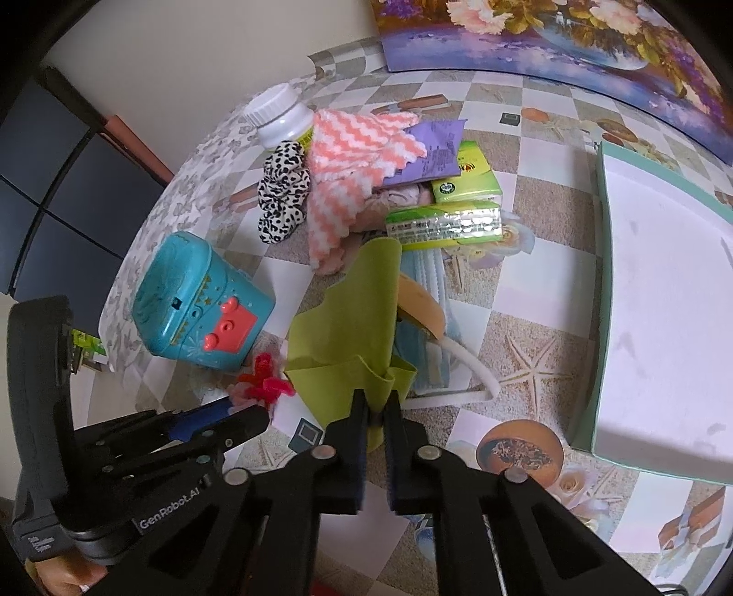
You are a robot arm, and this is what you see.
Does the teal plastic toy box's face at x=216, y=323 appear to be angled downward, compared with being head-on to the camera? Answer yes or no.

yes

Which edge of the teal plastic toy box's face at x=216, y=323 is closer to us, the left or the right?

left

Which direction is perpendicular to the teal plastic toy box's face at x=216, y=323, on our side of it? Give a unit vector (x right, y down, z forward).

(0.82, 0.40, -0.40)

